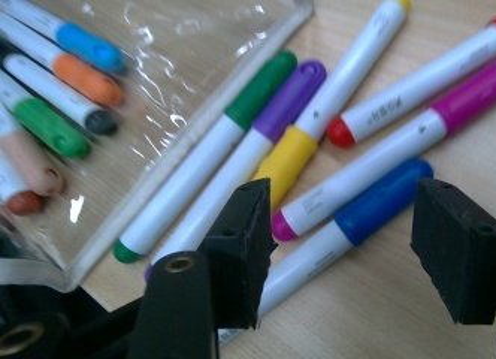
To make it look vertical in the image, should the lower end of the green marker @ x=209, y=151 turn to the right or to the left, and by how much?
Turn it to the right by 39 degrees.
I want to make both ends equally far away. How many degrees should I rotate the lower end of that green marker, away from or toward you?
Turn it toward me by 7 degrees.
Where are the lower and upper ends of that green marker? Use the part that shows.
x=120, y=261 and x=290, y=53
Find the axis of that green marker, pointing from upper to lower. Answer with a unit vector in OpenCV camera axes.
(-0.62, 0.78, 0.10)
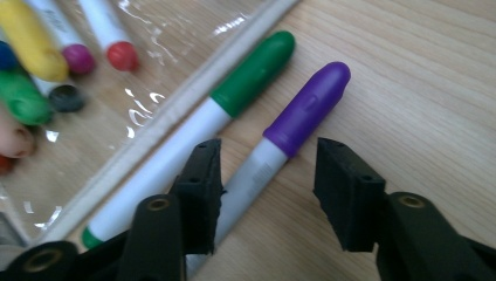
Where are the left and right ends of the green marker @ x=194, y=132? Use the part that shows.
x=83, y=243 and x=292, y=36
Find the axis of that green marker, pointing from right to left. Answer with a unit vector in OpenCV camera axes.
(-0.71, 0.70, 0.02)
